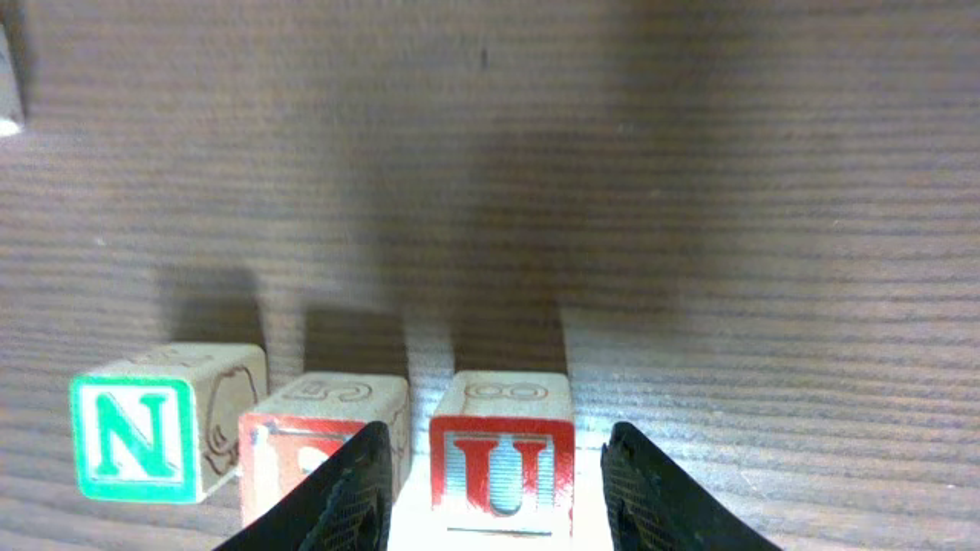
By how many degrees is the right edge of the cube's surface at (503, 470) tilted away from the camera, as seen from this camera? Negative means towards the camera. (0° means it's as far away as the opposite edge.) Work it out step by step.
Normal (right, down, forward): x=-0.04, y=-0.02, z=-1.00
Result: -1
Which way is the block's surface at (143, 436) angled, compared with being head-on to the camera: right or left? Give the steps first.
Normal (right, down, forward): x=-0.08, y=0.09, z=-0.99
Result: left
